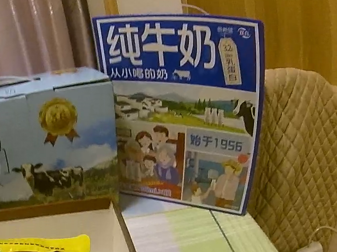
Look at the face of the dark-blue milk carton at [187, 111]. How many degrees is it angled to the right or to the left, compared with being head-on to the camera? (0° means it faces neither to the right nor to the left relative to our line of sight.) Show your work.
Normal (right, down, forward): (-0.16, 0.32, -0.93)
Result: 6° to the left

